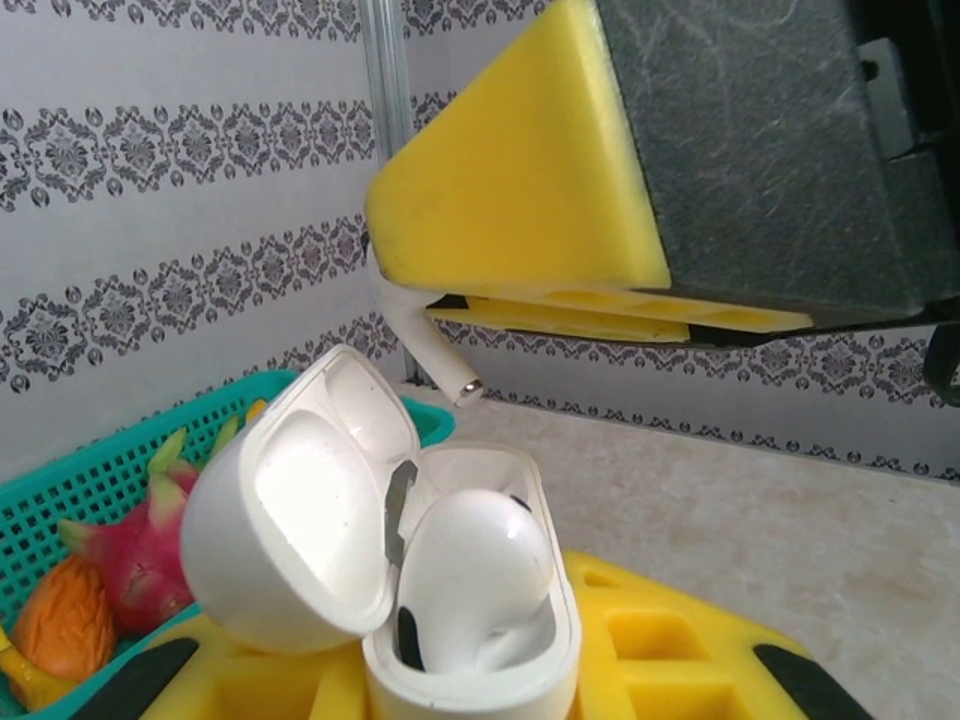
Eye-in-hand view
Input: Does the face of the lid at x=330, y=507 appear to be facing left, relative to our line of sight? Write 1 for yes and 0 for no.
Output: 0
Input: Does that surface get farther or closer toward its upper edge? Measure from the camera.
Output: Farther
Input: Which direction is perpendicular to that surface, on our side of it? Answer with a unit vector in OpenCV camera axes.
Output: x=0.77, y=-0.60, z=-0.22
